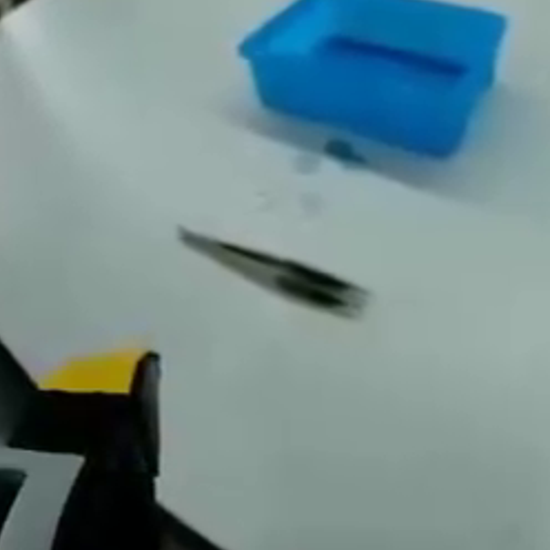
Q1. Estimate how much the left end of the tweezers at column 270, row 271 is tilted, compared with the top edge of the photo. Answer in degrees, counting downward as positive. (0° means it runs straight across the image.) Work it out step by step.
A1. Ends: left column 177, row 233; right column 365, row 304
Result: -21

